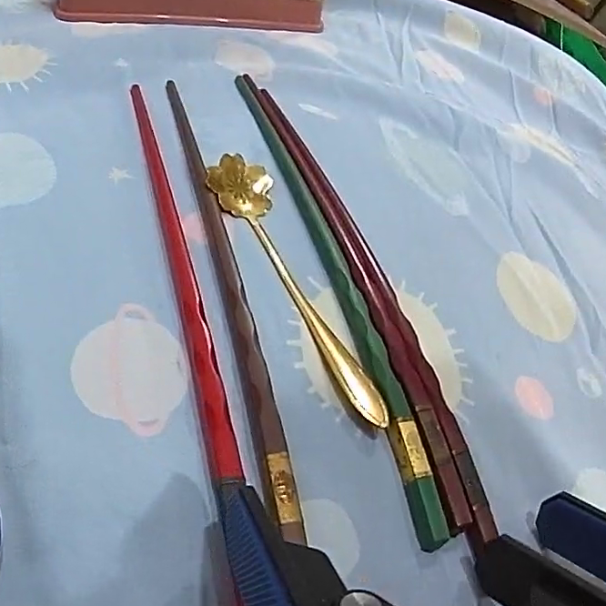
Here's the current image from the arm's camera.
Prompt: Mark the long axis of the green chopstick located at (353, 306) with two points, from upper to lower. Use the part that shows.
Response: (236, 78) and (439, 548)

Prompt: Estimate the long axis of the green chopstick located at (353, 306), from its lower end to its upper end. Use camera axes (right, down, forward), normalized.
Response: [-0.29, -0.76, 0.57]

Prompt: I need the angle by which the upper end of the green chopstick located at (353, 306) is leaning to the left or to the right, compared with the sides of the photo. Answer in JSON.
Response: {"direction": "left", "degrees": 23}

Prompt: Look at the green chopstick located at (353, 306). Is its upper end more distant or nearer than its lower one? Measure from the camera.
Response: More distant.

